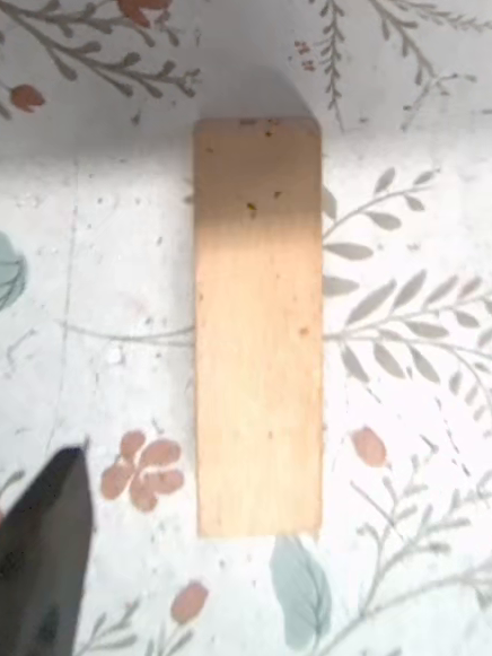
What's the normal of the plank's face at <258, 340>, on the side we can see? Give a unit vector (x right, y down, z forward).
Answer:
(-0.01, 0.38, -0.92)
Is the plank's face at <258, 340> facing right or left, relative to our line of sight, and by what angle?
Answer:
Right by 1°
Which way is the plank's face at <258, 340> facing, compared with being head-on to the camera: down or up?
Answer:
Down
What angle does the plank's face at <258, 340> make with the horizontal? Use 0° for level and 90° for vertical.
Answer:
0°
